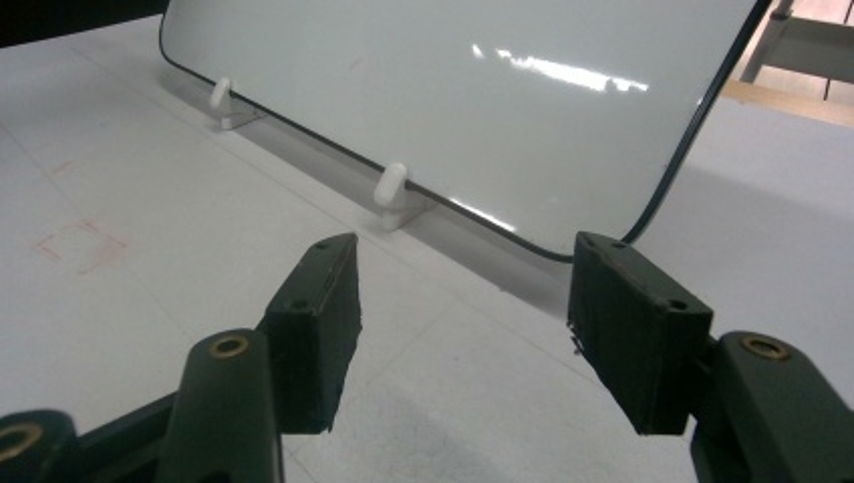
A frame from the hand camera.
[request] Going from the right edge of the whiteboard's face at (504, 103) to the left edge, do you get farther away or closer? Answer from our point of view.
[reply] Farther away.
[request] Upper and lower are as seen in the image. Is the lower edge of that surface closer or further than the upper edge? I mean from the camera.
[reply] Closer.
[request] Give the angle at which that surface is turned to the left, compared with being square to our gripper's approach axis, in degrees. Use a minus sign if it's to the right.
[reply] 33
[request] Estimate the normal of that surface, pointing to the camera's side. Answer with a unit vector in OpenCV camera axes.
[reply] [-0.50, -0.08, -0.86]
